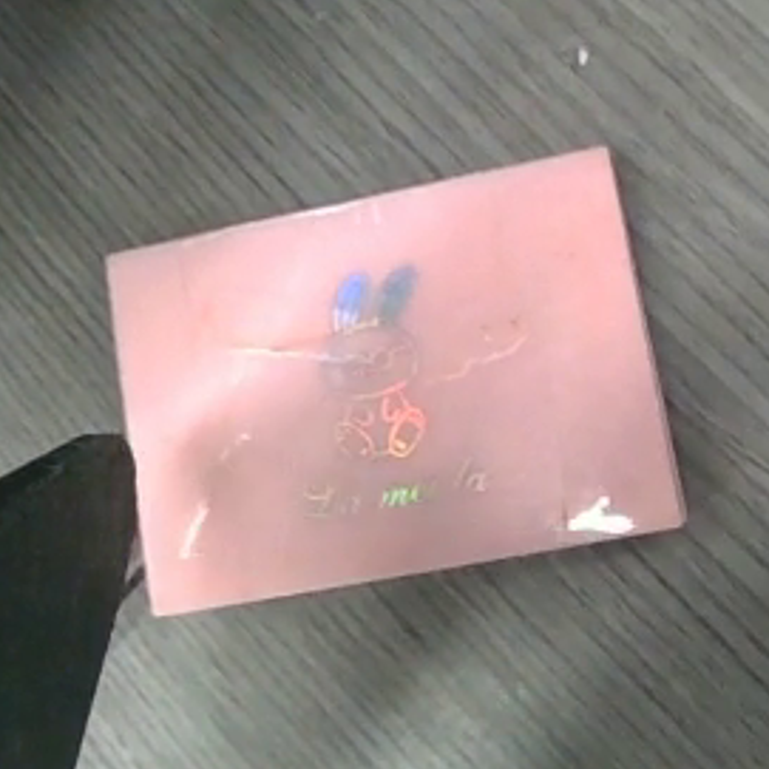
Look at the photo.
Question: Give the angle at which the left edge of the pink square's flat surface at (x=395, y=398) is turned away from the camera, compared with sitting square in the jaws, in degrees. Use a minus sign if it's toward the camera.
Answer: 9

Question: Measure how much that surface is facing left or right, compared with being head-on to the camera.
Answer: left by 14 deg

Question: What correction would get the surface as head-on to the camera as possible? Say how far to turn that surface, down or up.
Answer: turn it down by 4 deg

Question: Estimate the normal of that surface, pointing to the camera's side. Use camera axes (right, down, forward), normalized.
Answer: [-0.25, -0.08, -0.97]

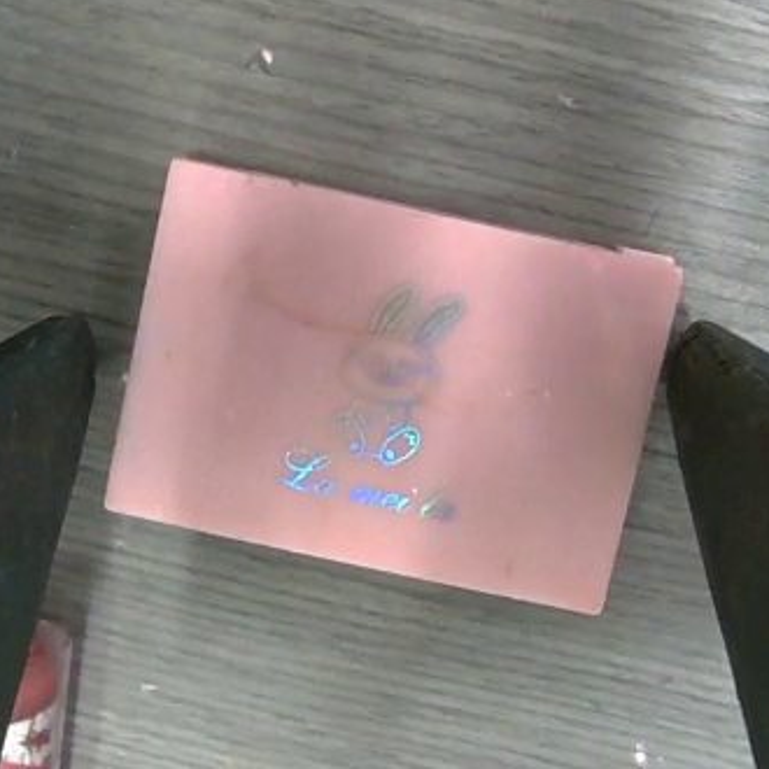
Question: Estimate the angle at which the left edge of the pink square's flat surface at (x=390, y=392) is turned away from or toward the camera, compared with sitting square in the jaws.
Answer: toward by 1 deg

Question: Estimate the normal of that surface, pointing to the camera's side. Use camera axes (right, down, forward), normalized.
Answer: [0.02, 0.22, -0.98]

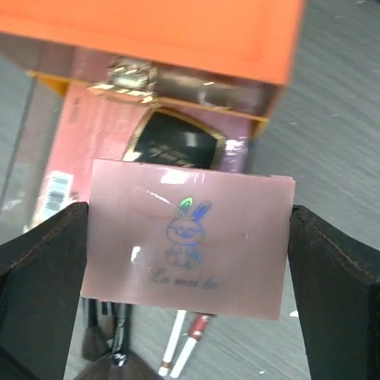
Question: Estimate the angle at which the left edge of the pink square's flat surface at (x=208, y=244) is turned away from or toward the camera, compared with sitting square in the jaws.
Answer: toward by 7 deg

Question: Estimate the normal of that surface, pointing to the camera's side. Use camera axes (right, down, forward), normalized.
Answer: [0.12, 0.11, -0.99]

